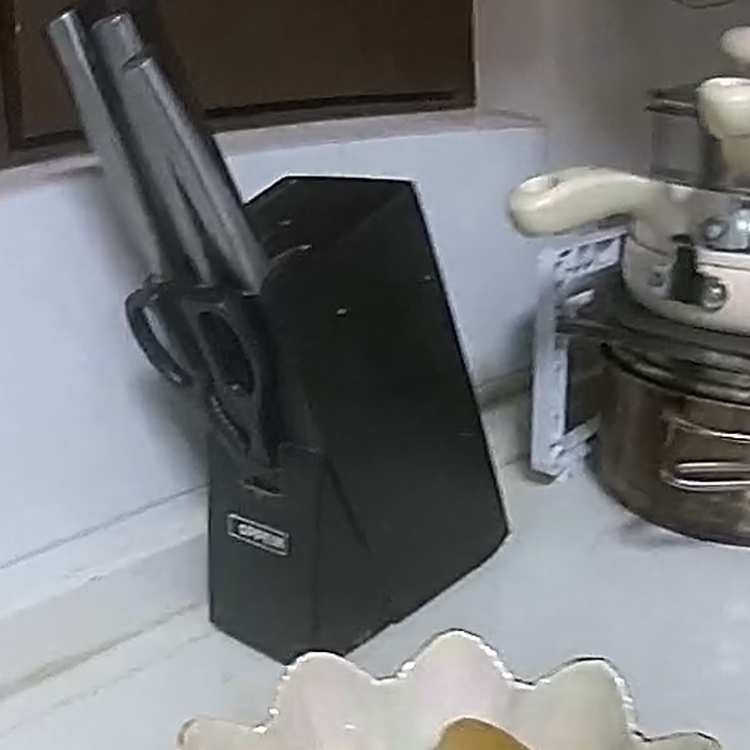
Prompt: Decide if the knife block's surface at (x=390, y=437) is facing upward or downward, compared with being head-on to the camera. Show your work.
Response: Normal (right, down, forward): [0.73, 0.20, -0.65]
Result: downward

